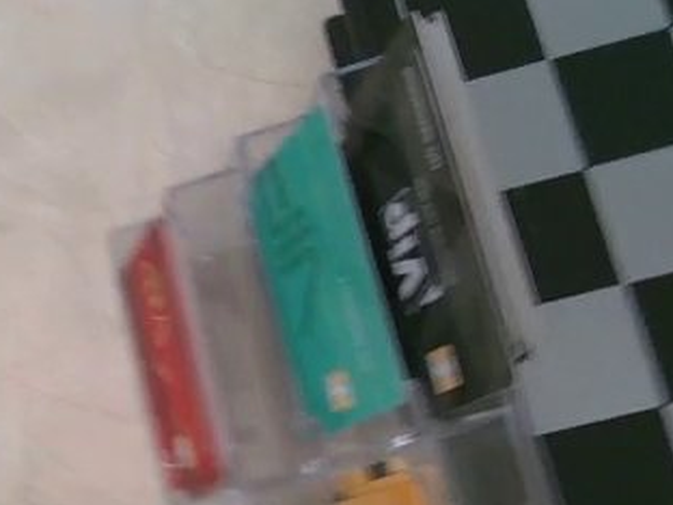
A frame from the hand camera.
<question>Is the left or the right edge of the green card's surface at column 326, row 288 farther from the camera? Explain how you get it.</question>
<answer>Normal (right, down, forward): x=-0.80, y=0.05, z=-0.59
Result: The left edge</answer>
